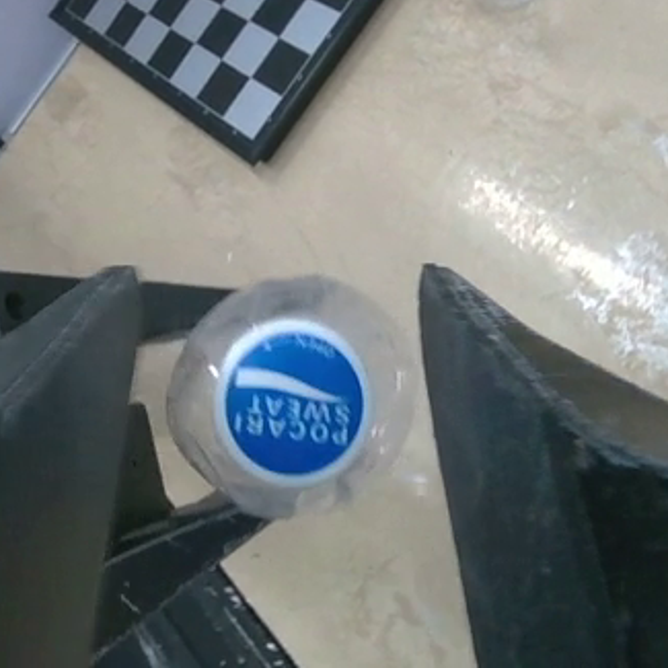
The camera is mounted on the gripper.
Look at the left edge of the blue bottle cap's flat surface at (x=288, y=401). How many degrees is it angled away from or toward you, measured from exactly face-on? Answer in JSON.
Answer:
{"direction": "toward", "degrees": 3}
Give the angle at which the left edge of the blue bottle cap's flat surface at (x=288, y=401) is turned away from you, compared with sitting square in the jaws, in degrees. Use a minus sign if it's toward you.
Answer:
-3
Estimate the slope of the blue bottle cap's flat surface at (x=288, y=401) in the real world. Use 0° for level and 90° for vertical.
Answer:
36°
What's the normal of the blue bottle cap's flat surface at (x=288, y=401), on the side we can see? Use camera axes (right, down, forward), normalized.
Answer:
x=0.11, y=-0.02, z=-0.99
